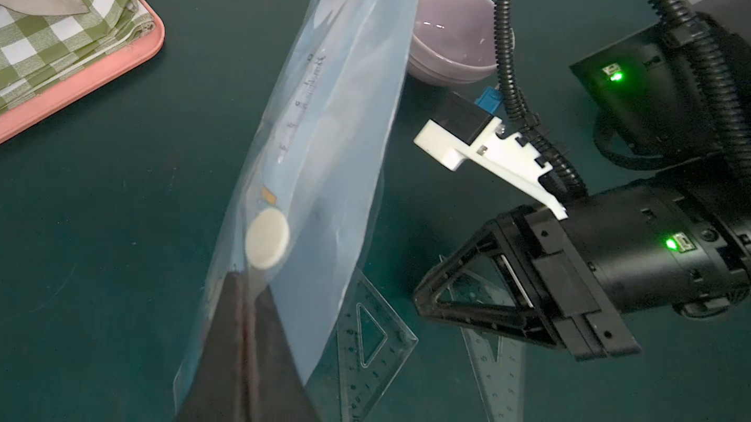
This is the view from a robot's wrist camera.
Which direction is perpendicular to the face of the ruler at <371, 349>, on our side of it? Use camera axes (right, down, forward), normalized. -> x=0.41, y=-0.29, z=-0.87
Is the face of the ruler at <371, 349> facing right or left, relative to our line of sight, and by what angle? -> right by 23 degrees
